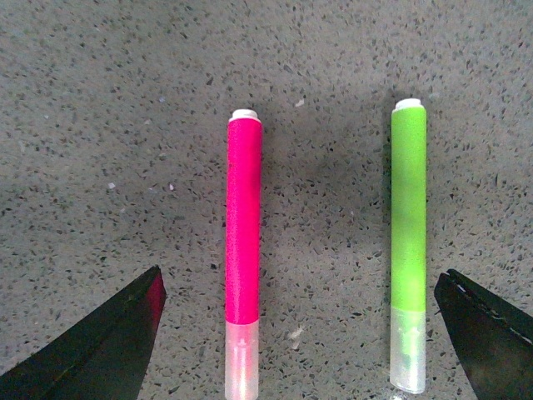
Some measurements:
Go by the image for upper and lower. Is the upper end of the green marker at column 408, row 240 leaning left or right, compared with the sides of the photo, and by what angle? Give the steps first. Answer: Ends: upper column 408, row 98; lower column 408, row 392
Result: 0°.
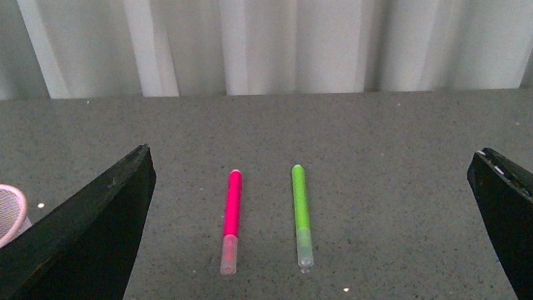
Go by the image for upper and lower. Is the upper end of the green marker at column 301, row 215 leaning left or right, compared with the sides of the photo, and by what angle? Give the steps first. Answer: Ends: upper column 297, row 164; lower column 306, row 271
Result: 5° left.
